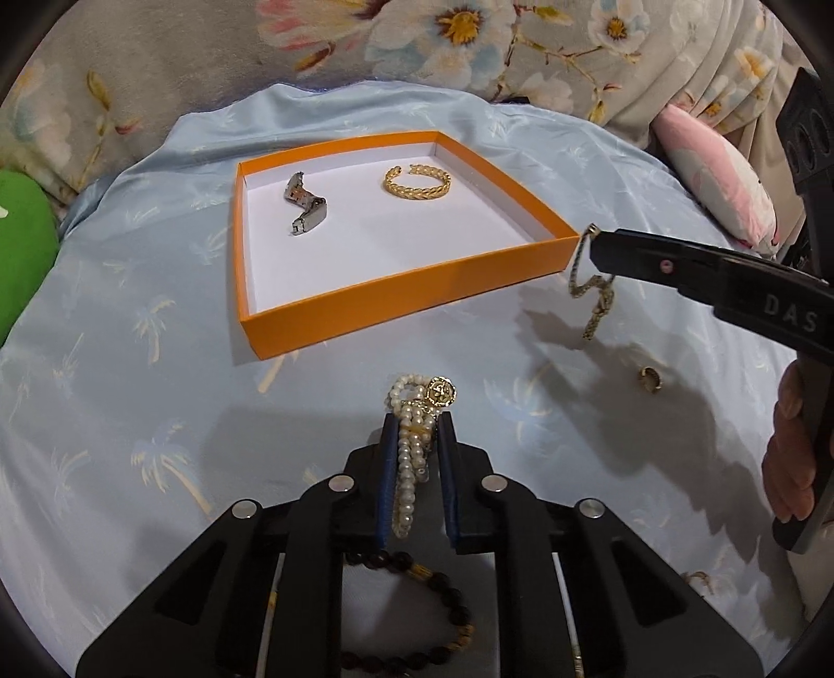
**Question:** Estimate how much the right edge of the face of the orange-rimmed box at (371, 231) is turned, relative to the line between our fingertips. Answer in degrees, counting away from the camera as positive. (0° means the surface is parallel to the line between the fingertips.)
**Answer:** 5

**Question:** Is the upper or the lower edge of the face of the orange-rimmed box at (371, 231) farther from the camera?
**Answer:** The upper edge.

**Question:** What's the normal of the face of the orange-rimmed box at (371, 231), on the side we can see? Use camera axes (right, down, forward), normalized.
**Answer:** (0.09, -0.57, -0.81)

